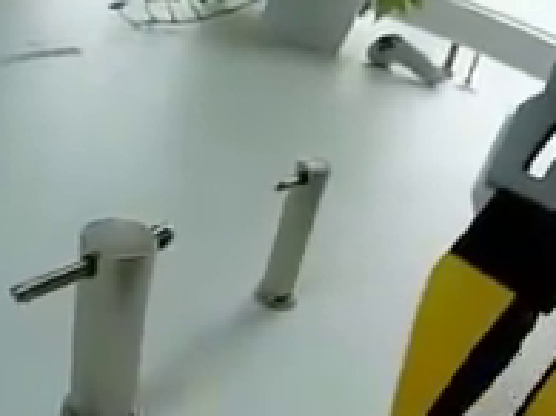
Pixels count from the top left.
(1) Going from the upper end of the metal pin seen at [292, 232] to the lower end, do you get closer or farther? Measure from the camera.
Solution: farther
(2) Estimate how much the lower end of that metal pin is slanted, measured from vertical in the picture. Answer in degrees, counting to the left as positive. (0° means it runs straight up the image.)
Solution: 15
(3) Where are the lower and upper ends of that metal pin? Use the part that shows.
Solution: [272, 307] and [313, 158]
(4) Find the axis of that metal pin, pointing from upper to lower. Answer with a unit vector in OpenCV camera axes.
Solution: [-0.22, 0.87, 0.44]
